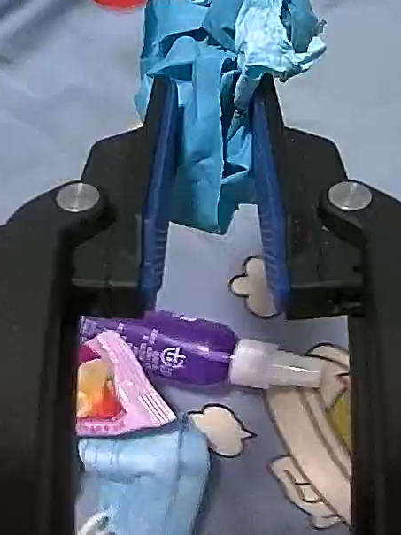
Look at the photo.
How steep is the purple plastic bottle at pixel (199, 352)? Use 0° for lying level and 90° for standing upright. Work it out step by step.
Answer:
Ends: left (81, 315); right (320, 376)
Axis, right to left (right, down, forward): [-0.96, -0.25, 0.14]
Up: [-0.30, 0.05, -0.95]
Result: 8°
